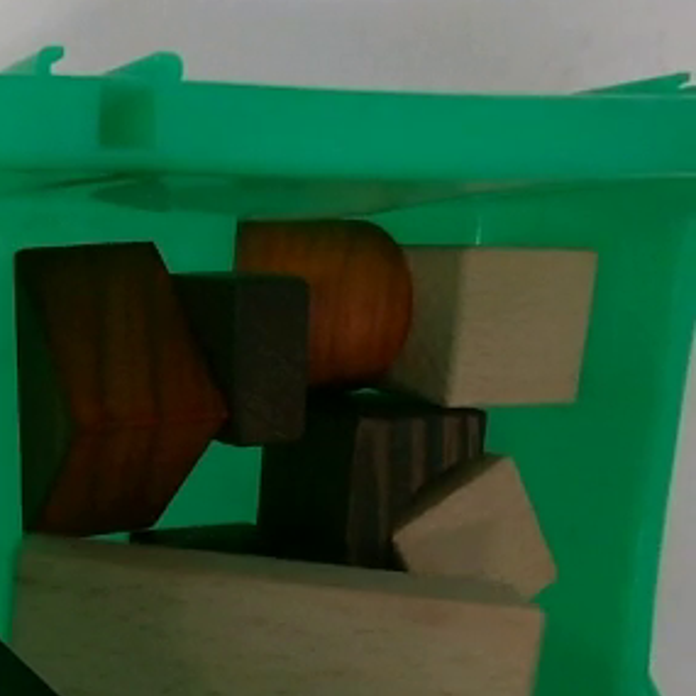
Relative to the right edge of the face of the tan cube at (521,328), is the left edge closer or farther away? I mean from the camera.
Closer
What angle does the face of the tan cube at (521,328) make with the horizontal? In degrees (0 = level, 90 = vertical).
20°
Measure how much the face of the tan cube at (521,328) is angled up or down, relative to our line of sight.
Down by 7°
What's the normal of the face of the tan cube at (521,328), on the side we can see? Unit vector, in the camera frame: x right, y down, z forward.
[0.51, 0.11, -0.86]
